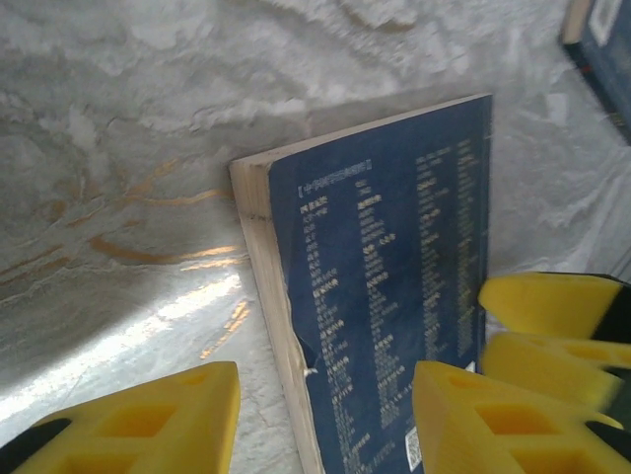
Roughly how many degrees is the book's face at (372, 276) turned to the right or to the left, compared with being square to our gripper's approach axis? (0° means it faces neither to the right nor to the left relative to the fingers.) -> to the right by 41°
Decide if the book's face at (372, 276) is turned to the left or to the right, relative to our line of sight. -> to the right
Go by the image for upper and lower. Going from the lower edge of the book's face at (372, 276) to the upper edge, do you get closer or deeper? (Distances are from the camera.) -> closer
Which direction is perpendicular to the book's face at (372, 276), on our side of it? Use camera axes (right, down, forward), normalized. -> [0.64, 0.22, -0.74]
